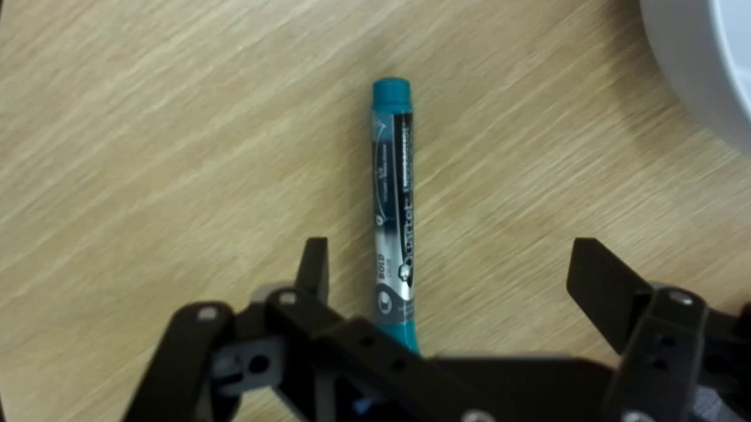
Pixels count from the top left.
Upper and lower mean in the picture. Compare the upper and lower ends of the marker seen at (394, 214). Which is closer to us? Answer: Upper
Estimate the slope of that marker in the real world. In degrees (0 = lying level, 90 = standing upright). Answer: 5°
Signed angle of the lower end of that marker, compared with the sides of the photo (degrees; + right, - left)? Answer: 1
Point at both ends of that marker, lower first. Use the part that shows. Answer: (396, 353) and (391, 78)
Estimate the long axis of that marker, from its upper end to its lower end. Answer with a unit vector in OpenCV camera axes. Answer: (0.03, 0.98, 0.22)
